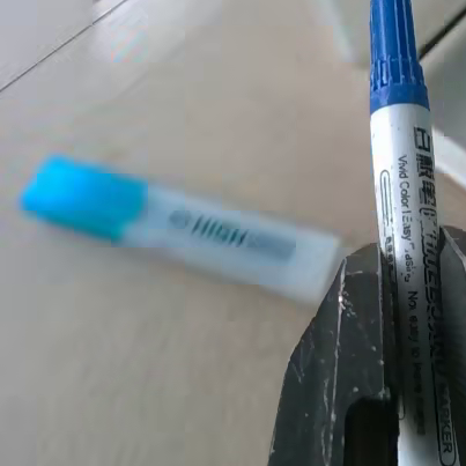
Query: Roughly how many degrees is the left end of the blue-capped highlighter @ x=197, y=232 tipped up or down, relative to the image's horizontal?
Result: up by 18°
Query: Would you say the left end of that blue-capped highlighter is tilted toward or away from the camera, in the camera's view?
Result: away from the camera
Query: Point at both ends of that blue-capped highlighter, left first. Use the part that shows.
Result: x=29, y=177 and x=335, y=276
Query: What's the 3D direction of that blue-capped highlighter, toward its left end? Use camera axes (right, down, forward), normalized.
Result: (-0.91, -0.30, 0.28)
